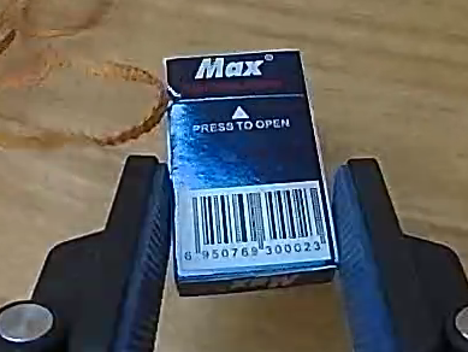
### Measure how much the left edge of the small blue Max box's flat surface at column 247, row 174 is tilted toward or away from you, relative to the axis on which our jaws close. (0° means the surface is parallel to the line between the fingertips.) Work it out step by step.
Normal (right, down, forward): [-0.01, -0.40, -0.92]
Line between the fingertips: [1.00, 0.00, -0.01]
Result: 0 degrees

